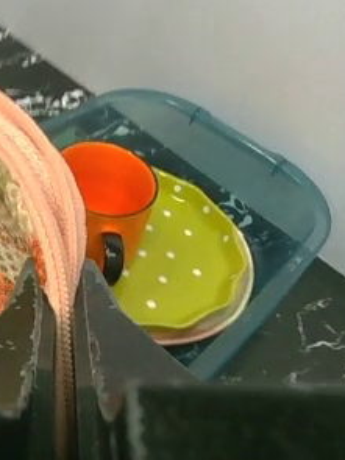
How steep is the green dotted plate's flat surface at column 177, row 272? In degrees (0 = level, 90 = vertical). 2 degrees
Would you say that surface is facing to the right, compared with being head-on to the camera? Yes
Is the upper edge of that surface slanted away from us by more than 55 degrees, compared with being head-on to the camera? No
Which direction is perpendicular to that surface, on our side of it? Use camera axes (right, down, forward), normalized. [0.25, -0.69, -0.68]
